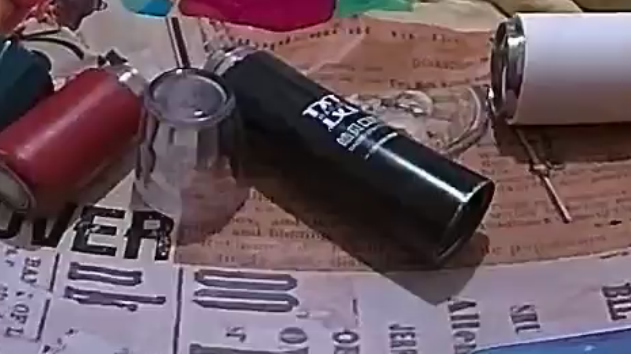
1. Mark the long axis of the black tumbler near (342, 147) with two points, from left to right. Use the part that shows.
(216, 53) and (473, 234)
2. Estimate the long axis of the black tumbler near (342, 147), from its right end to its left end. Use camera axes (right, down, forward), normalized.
(-0.71, -0.58, 0.40)
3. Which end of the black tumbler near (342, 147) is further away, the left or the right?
Left
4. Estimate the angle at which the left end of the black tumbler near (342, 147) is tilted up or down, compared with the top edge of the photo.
Up by 35°
